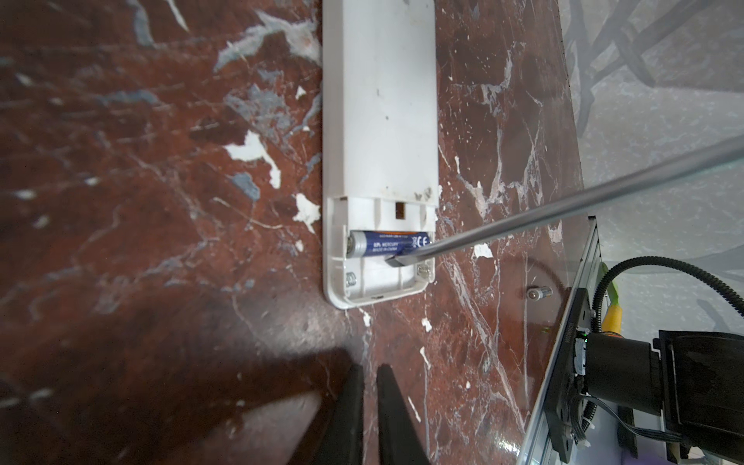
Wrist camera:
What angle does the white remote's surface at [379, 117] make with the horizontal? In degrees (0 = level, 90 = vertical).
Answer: 6 degrees
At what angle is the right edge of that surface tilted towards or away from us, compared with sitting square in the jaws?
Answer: Away by 36 degrees
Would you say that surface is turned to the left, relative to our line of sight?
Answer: Nope
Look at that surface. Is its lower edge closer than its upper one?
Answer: Yep
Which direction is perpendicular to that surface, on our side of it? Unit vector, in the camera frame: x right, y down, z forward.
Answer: (0.60, -0.07, -0.80)
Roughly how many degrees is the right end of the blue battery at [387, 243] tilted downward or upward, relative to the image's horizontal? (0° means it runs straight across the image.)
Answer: Up by 5 degrees
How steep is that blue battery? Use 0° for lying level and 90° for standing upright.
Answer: 3 degrees
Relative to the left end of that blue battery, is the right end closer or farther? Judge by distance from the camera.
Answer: Farther
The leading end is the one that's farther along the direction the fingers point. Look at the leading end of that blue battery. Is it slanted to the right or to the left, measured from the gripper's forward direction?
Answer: Right
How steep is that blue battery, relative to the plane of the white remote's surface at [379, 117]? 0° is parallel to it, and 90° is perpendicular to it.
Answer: 2 degrees
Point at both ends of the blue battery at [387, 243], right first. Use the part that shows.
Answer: [431, 239] and [345, 247]
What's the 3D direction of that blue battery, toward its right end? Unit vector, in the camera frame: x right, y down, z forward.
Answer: (0.77, -0.03, 0.63)
